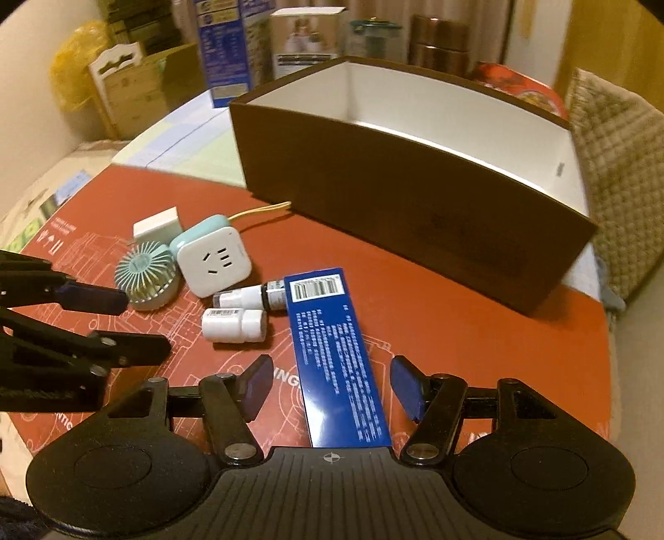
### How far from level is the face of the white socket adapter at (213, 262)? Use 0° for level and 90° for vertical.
50 degrees.

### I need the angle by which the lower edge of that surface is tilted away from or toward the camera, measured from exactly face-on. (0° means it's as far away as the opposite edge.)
Away from the camera by 4 degrees.

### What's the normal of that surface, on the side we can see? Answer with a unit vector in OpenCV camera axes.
[0.38, 0.10, -0.92]

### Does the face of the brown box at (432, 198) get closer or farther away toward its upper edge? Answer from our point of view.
Closer.

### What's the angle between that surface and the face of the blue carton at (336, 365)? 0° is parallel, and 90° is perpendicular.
88 degrees.

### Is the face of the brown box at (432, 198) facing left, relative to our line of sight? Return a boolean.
True

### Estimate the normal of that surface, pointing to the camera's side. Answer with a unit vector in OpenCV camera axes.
[-0.52, 0.68, -0.51]

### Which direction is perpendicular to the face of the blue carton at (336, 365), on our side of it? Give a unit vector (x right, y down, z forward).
[-0.03, -0.64, -0.77]

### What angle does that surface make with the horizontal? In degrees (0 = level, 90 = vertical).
2 degrees.

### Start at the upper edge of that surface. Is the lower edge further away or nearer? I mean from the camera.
Nearer.

